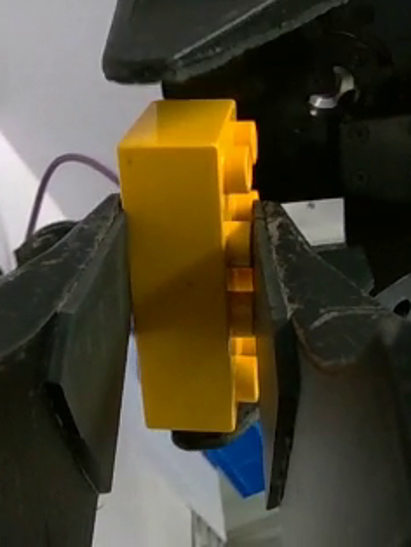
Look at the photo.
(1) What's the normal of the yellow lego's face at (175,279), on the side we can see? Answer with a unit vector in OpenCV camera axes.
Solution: x=-0.13, y=0.48, z=-0.87
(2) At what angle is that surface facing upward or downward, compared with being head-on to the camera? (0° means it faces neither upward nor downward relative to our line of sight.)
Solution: down by 29°
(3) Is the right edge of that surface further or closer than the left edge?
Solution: closer
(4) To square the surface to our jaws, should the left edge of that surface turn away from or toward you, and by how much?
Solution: turn it toward me by 6°
